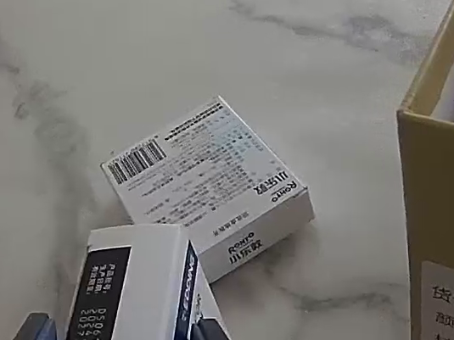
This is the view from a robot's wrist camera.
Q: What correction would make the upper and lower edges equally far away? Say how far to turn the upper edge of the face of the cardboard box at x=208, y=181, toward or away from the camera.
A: Turn it 45 degrees toward the camera
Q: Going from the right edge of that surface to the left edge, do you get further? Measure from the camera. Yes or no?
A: Yes
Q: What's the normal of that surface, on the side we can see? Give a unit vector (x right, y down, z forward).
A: [-0.20, -0.70, -0.69]
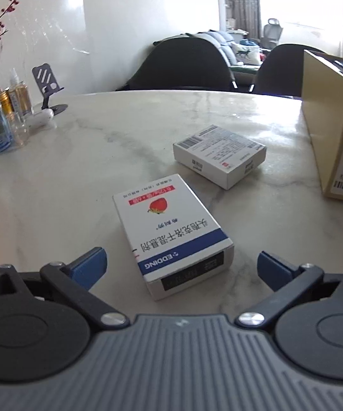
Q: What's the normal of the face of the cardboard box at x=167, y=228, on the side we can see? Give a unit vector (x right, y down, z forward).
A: [-0.11, -0.69, -0.71]
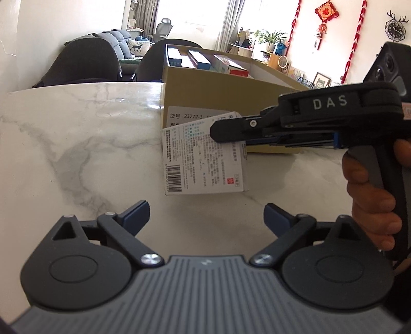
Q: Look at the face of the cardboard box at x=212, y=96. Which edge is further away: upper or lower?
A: Lower
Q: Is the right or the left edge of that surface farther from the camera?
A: Right
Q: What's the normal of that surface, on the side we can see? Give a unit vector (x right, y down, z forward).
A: [0.19, 0.65, -0.73]
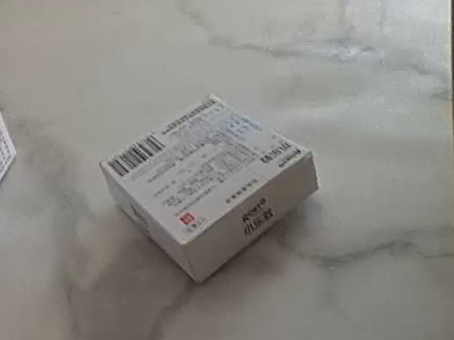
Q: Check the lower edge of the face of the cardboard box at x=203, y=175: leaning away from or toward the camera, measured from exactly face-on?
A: Toward
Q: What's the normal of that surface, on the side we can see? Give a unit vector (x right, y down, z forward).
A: [-0.24, -0.76, -0.60]
